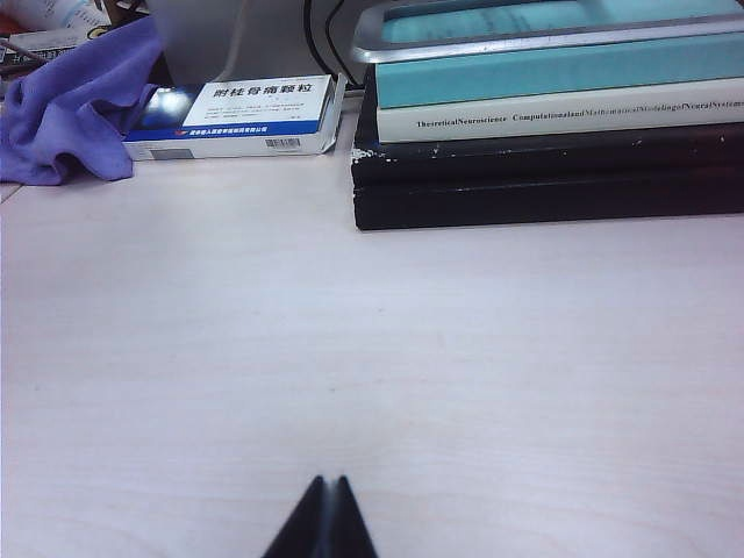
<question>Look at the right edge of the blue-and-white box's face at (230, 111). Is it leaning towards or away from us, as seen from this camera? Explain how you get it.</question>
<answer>Normal (right, down, forward): (-0.14, -0.62, -0.77)
Result: Towards us</answer>
